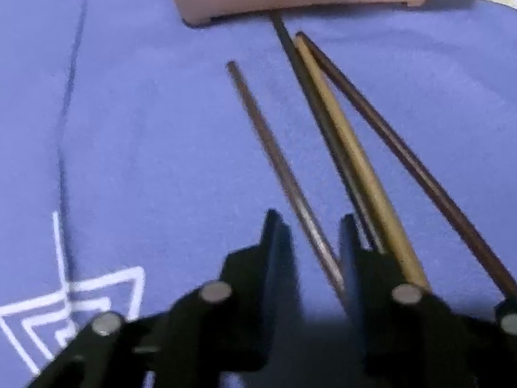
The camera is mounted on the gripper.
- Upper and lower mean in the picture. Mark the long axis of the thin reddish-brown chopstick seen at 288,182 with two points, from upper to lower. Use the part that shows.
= 230,60 and 349,302
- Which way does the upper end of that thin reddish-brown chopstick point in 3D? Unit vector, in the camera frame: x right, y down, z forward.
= x=-0.37, y=-0.84, z=0.40
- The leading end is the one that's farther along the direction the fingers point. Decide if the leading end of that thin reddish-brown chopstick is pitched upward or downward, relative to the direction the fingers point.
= Up
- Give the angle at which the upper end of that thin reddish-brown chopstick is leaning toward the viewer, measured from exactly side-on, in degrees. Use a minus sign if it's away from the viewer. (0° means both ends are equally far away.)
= -27
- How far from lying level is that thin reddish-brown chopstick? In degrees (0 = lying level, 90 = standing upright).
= 1 degree
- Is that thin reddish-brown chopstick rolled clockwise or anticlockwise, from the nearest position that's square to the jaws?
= Anticlockwise
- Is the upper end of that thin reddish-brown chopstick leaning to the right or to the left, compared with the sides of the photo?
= Left
